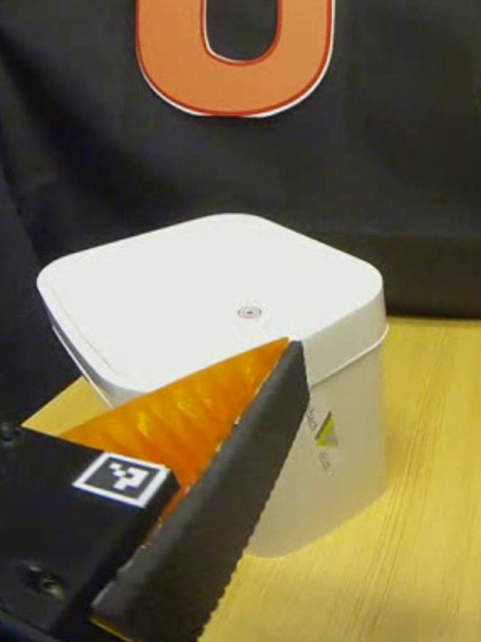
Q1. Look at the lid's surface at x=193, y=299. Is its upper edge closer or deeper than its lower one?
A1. deeper

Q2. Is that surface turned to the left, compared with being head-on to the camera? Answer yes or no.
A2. yes

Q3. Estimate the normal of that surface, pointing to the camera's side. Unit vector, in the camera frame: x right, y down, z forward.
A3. x=-0.16, y=-0.80, z=-0.58

